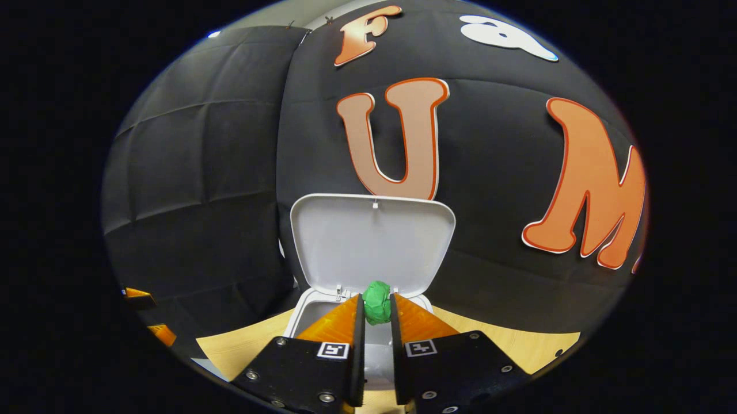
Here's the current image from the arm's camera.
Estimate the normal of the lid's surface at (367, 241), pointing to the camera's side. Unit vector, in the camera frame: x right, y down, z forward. x=-0.03, y=0.41, z=-0.91
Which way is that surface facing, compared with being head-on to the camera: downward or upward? Downward
